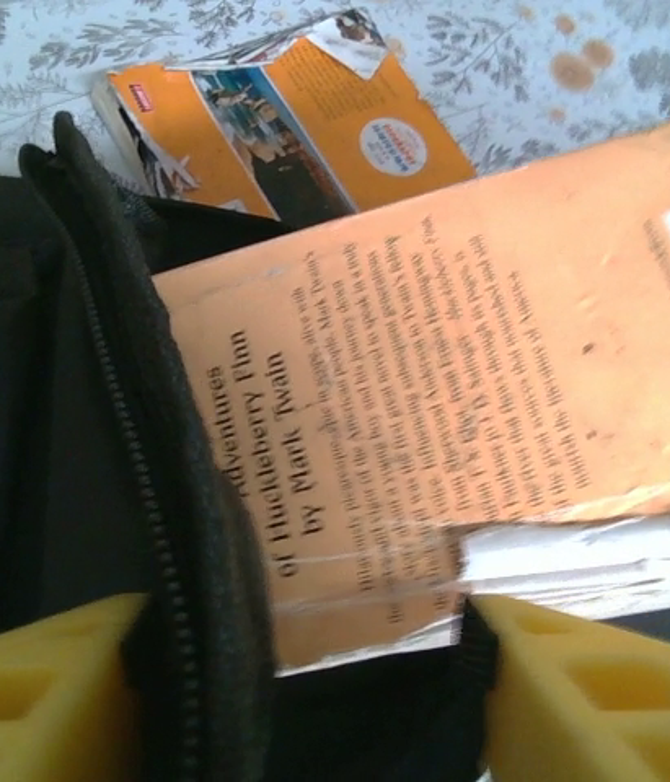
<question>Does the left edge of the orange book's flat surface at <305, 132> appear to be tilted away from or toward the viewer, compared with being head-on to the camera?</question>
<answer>Toward</answer>
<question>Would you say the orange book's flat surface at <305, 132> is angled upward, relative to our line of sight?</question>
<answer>Yes</answer>
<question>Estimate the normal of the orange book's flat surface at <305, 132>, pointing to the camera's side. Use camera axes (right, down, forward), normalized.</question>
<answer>x=0.29, y=-0.30, z=-0.91</answer>
